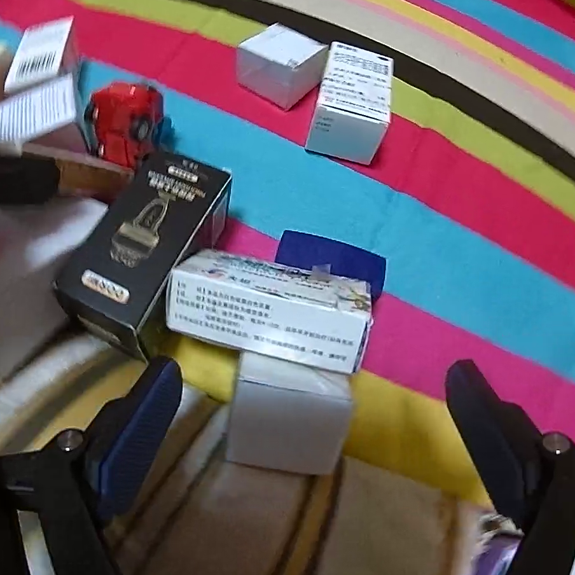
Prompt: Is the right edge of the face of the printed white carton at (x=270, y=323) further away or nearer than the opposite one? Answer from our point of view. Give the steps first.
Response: Normal (right, down, forward): (-0.14, 0.28, -0.95)
Result: Nearer.

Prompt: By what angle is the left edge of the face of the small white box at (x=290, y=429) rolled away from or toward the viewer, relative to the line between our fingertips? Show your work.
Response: Normal (right, down, forward): (0.02, 0.22, -0.98)
Line between the fingertips: (1.00, 0.01, -0.07)
Result: 5° toward the viewer.

